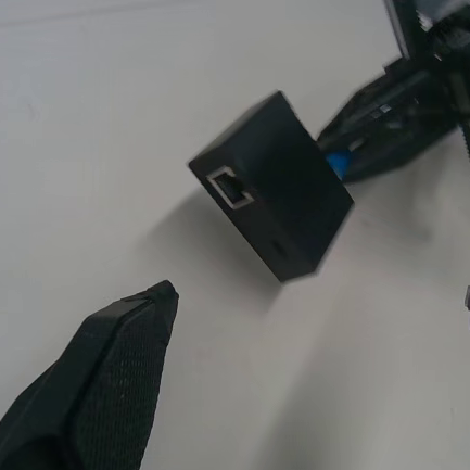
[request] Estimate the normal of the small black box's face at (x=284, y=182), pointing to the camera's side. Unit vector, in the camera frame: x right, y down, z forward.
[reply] (0.56, -0.21, -0.80)
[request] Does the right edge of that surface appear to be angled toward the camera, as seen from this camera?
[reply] no
